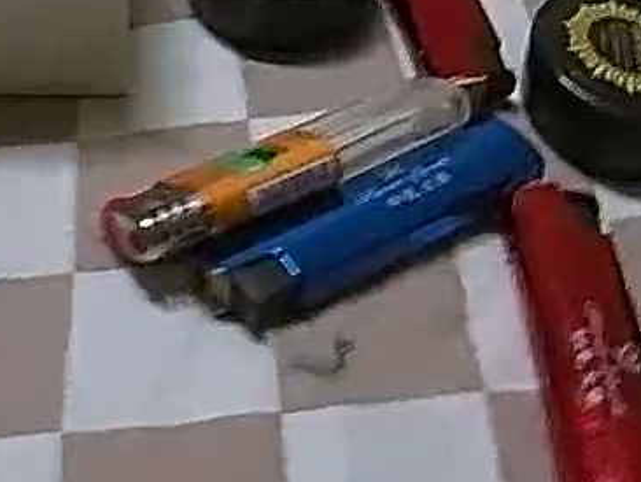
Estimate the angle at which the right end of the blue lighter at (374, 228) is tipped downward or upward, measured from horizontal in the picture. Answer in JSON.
{"direction": "up", "degrees": 29}

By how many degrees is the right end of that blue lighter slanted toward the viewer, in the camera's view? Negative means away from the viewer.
-31

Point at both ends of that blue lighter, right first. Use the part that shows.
(532, 138) and (211, 313)

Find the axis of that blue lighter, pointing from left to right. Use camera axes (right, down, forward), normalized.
[0.79, -0.39, 0.46]

